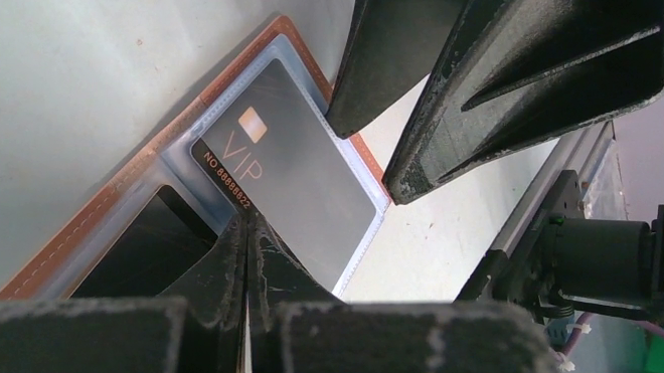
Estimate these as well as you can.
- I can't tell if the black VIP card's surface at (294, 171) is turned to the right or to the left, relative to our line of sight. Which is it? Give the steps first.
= Normal (right, down, forward): [0.76, -0.04, -0.65]
Result: Right.
